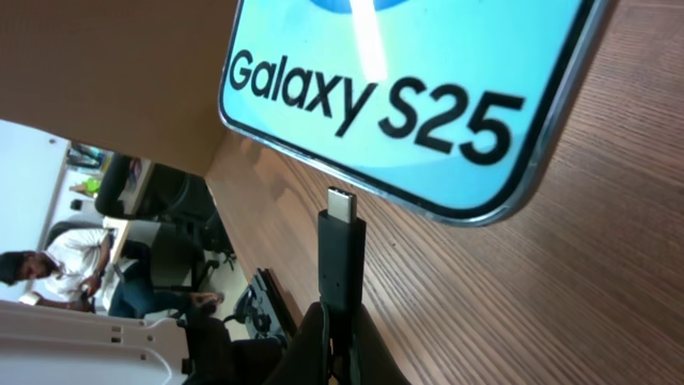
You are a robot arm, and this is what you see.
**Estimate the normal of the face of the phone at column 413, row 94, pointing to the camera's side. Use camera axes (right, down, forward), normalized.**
(-0.63, -0.04, -0.77)

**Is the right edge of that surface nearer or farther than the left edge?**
nearer

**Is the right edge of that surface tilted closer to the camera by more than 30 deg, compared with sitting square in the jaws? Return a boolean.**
true

